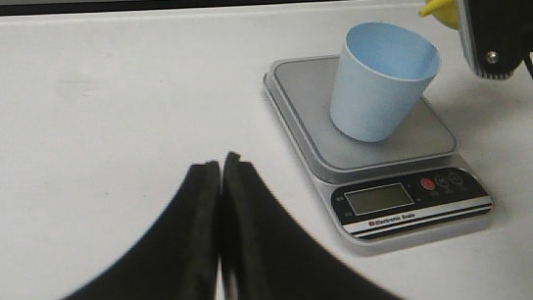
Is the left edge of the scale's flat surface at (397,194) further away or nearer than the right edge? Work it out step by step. Normal (right, down, forward): x=0.22, y=-0.57, z=-0.79
Result: nearer
